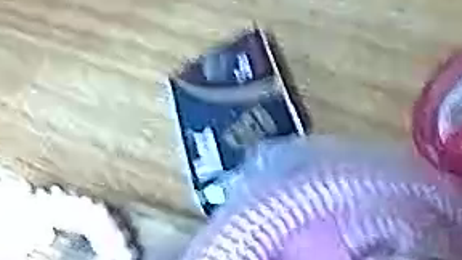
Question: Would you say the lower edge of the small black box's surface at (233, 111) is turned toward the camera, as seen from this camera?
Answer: Yep

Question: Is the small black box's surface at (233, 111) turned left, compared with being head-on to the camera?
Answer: Yep

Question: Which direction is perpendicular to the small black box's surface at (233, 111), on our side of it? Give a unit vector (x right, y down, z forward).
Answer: (-0.46, -0.67, -0.58)

